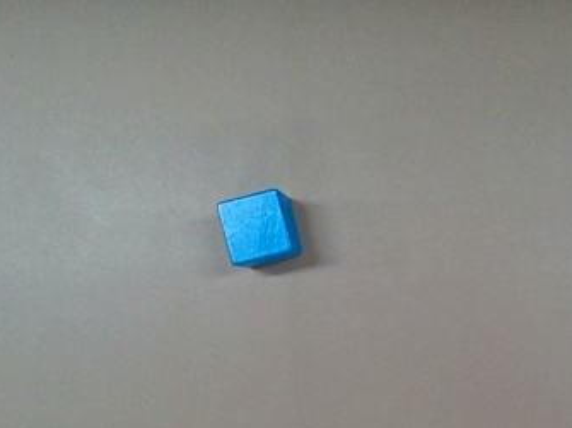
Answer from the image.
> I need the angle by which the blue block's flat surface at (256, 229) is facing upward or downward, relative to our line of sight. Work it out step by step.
Normal (right, down, forward): (-0.21, -0.14, -0.97)
Result: upward by 7 degrees
